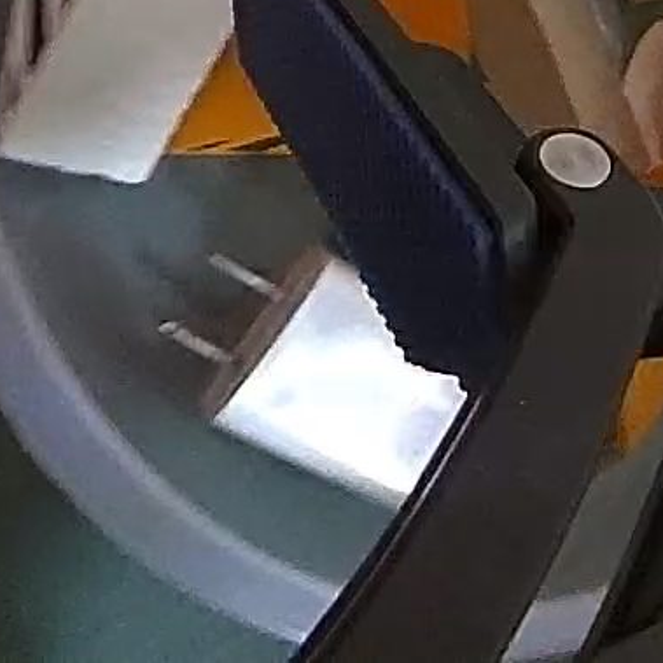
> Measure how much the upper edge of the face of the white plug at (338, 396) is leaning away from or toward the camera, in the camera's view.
20° toward the camera
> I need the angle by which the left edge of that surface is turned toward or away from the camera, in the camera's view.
8° toward the camera
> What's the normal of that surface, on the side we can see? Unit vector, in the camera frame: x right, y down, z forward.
[0.13, 0.27, -0.95]
